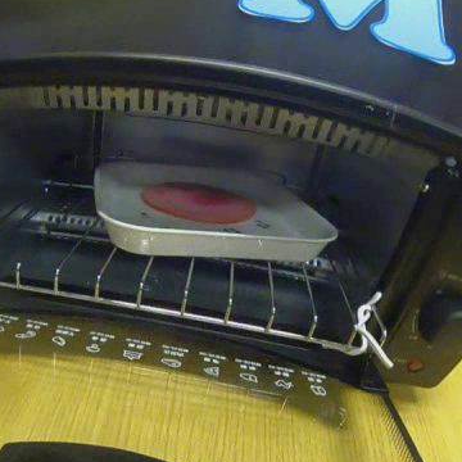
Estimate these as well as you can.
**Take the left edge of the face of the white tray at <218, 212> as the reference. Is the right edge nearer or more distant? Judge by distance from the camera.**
more distant

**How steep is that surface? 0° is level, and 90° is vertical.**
1°

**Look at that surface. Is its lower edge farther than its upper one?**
no

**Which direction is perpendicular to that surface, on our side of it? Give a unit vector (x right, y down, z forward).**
[0.19, -0.87, -0.45]

